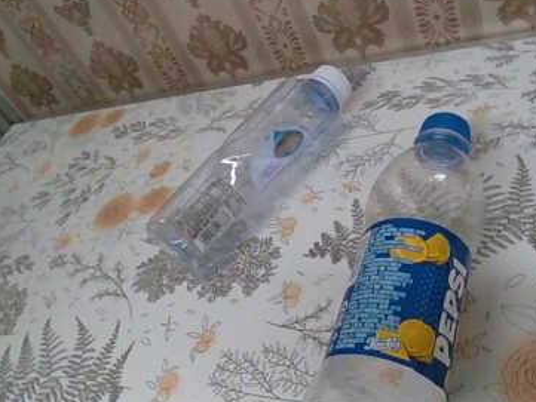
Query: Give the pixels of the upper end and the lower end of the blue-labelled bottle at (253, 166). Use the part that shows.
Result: (337, 69) and (172, 259)
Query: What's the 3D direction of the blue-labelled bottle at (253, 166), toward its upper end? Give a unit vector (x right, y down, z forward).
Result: [0.57, -0.69, 0.46]
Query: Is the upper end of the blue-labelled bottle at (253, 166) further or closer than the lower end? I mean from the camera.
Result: further
